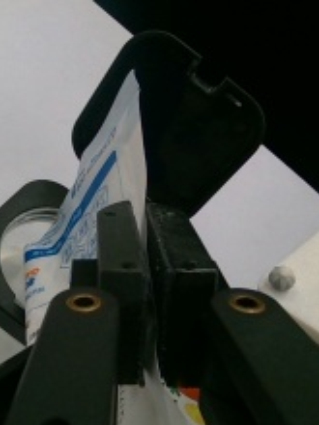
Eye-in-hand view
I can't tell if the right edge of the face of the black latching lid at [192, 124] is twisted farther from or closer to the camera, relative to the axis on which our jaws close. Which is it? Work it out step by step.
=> Normal (right, down, forward): x=-0.27, y=0.42, z=-0.87
Line between the fingertips: x=0.99, y=0.00, z=0.15
Result: closer
